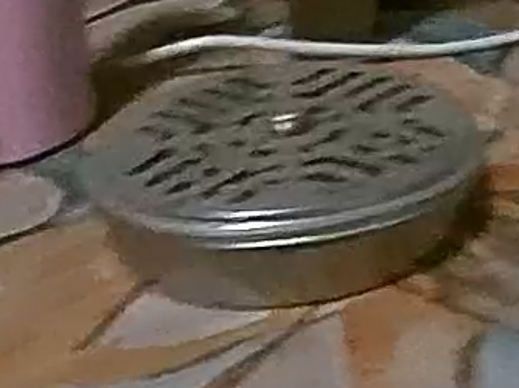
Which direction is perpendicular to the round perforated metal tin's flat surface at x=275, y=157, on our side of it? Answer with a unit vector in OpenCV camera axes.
(-0.05, -0.86, -0.52)

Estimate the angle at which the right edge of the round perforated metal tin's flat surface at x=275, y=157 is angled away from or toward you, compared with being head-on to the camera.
toward by 4°

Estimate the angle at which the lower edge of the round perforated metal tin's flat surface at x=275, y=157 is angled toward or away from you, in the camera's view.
toward by 61°

